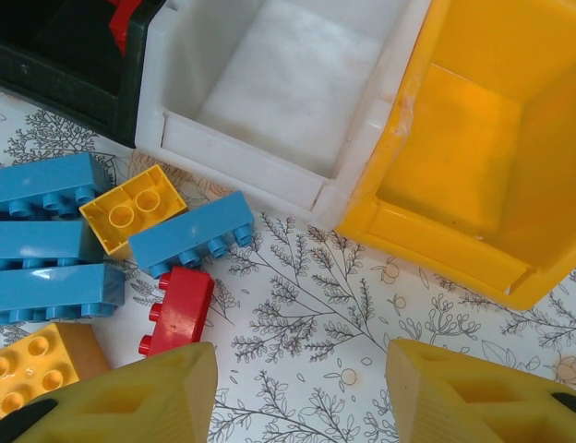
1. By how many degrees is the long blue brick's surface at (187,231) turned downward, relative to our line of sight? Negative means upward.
-15
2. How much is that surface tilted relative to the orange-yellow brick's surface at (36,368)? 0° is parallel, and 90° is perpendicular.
3°
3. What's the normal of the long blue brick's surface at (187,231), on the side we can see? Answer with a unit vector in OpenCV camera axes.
(0.11, -0.28, -0.95)
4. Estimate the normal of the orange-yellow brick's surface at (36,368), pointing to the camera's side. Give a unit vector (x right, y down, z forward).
(0.12, -0.32, -0.94)
